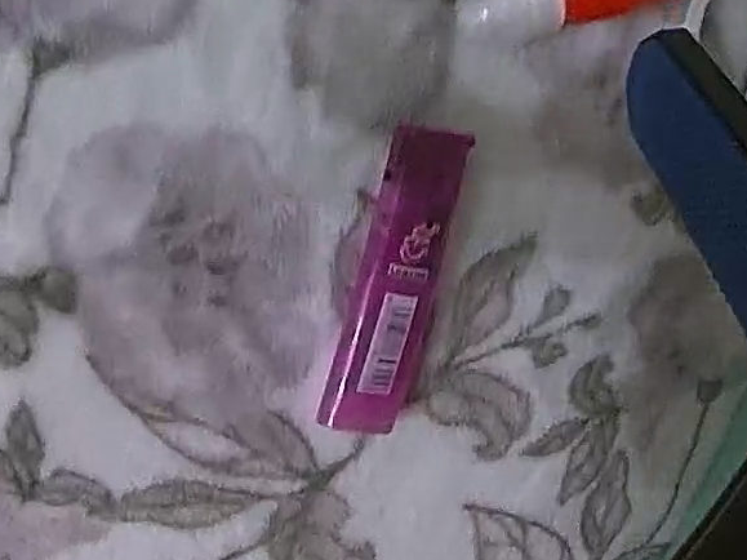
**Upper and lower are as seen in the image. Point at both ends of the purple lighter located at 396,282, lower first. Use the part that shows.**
354,432 and 433,128

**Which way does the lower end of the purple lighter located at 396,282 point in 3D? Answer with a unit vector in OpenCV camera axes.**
[-0.22, 0.96, 0.17]

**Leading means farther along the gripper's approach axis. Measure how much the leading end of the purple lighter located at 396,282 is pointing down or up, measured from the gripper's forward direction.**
up by 52 degrees

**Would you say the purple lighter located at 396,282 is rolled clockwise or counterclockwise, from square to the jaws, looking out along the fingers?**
clockwise

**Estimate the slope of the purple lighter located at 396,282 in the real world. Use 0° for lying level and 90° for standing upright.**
1 degree

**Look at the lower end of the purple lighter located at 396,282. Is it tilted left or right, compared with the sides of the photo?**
left

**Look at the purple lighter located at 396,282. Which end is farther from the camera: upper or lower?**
lower

